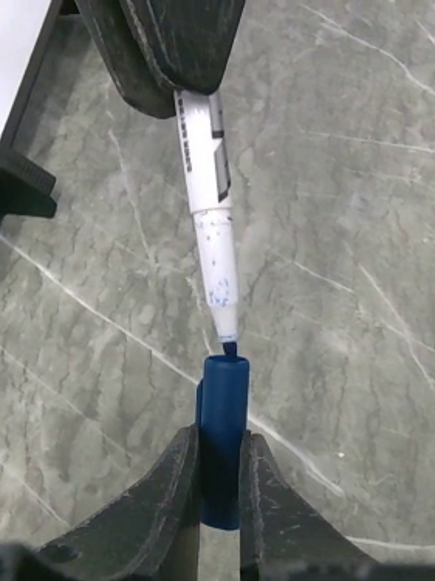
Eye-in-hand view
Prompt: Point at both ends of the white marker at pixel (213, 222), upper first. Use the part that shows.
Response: (196, 90) and (228, 342)

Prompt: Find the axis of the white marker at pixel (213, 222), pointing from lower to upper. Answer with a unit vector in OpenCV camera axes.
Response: (-0.12, -0.99, -0.06)

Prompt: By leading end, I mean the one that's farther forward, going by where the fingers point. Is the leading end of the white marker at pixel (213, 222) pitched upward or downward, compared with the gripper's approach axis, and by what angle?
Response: up by 51 degrees

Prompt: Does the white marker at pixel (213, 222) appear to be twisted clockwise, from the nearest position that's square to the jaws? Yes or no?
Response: no

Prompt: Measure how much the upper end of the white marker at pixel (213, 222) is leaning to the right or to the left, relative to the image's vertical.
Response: left by 7 degrees

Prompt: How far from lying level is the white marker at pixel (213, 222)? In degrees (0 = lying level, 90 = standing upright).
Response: 38 degrees

